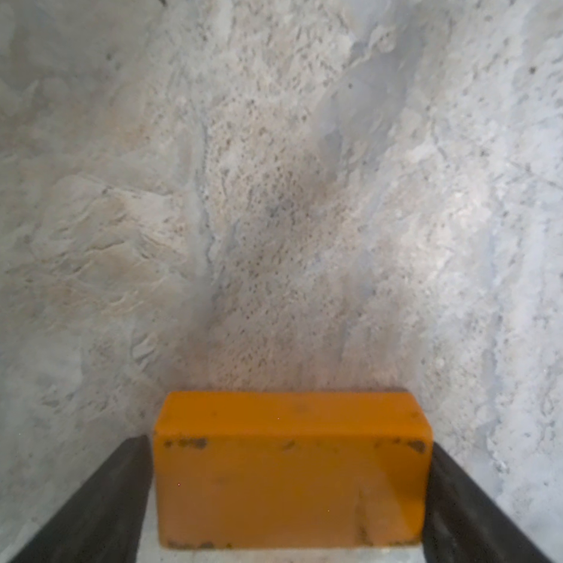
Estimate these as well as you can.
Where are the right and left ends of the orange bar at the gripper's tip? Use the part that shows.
(x=437, y=467) and (x=149, y=480)
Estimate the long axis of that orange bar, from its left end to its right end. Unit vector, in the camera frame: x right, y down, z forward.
x=1.00, y=-0.03, z=0.01
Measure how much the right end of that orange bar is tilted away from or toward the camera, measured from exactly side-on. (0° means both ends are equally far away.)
Away by 2 deg.
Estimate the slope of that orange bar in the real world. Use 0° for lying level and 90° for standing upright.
0 deg.
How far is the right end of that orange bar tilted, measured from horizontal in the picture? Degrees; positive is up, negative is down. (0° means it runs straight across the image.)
3
